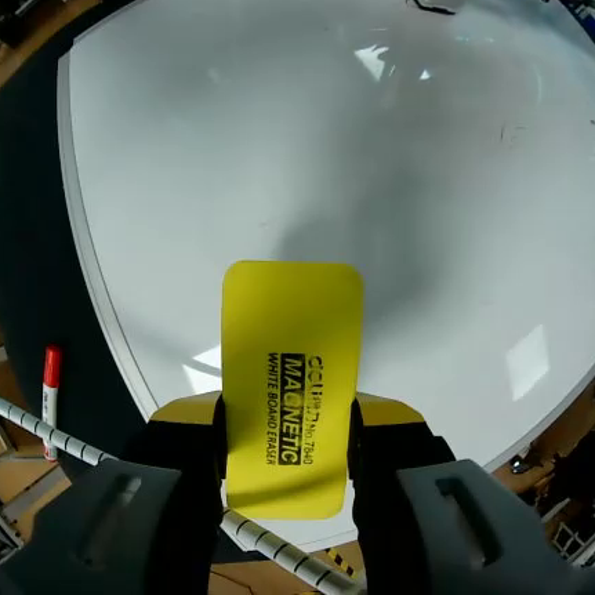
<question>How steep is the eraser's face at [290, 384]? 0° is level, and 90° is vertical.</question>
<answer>8 degrees.</answer>
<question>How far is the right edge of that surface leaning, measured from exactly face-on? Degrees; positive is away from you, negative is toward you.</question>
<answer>3</answer>
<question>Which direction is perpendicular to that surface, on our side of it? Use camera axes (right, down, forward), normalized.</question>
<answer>[0.07, -0.04, -1.00]</answer>
